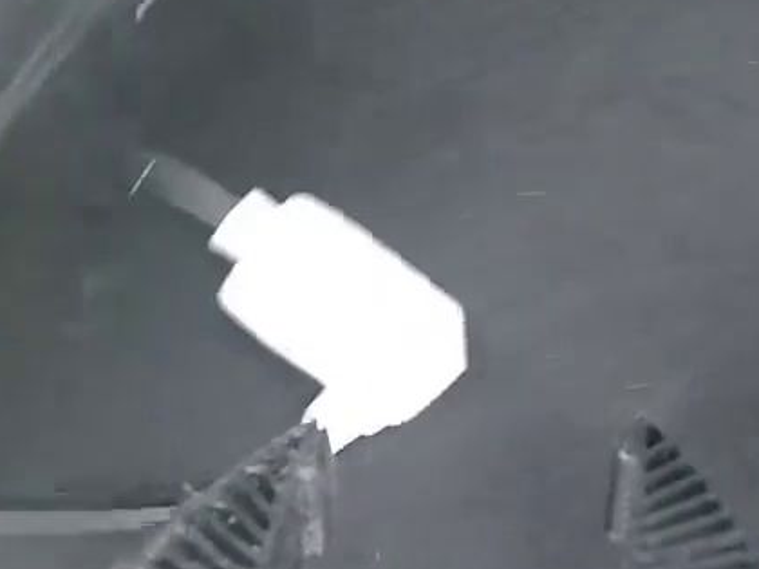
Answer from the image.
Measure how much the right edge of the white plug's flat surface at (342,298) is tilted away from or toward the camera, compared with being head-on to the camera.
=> 1 deg away from the camera.
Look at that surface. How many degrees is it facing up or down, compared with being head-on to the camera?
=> 17 deg down.
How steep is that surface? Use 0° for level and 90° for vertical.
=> 2 deg.
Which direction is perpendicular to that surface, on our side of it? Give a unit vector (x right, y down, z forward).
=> [0.07, 0.28, -0.96]
